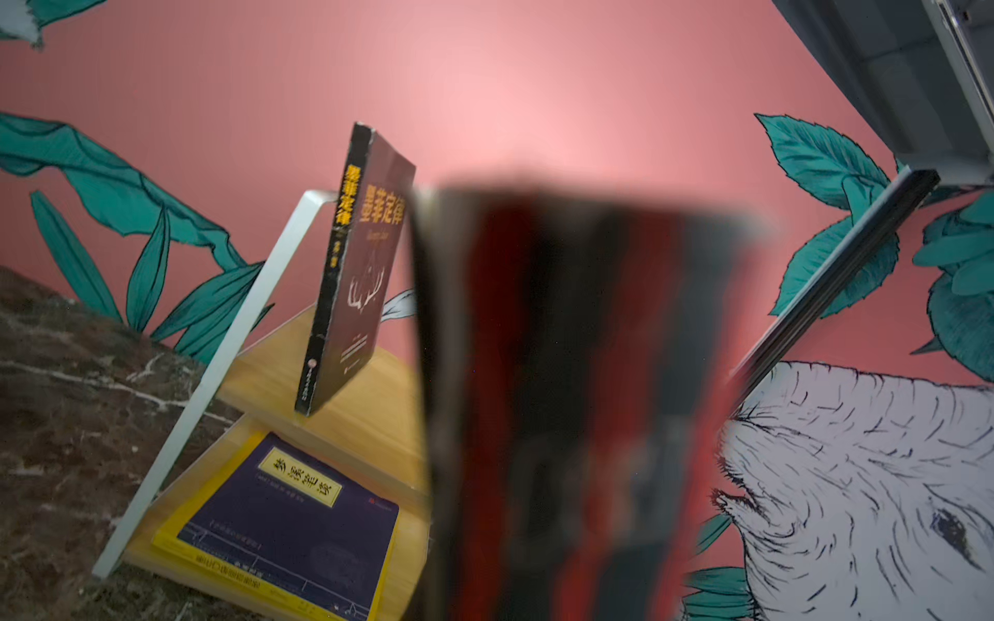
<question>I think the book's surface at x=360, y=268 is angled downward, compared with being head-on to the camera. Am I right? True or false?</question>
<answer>True.</answer>
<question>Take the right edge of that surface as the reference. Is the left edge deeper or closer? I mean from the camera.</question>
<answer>Closer.</answer>
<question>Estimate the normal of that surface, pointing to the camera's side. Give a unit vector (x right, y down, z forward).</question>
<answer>x=0.95, y=0.32, z=0.05</answer>
